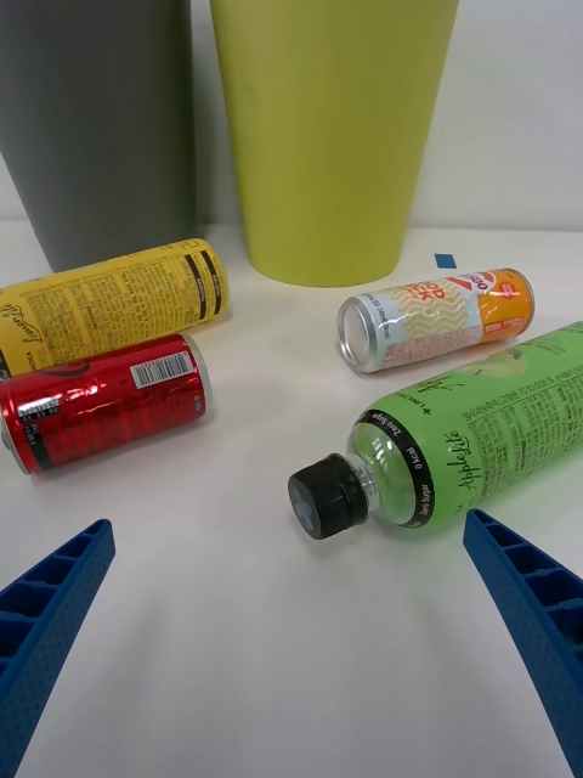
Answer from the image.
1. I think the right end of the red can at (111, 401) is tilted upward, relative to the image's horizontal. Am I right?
Yes
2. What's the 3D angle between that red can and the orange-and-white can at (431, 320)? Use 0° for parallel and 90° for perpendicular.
8 deg
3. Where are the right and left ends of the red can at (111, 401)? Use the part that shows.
(207, 370) and (2, 437)
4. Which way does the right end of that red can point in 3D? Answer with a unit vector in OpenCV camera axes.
[0.87, -0.32, 0.39]
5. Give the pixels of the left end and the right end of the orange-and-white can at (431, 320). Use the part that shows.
(340, 344) and (532, 292)
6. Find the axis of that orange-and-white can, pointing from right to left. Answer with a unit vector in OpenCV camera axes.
[-0.93, 0.27, -0.26]
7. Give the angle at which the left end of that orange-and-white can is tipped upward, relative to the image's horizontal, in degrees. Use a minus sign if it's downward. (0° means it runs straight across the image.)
-15
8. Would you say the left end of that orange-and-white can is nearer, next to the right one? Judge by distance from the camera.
Yes
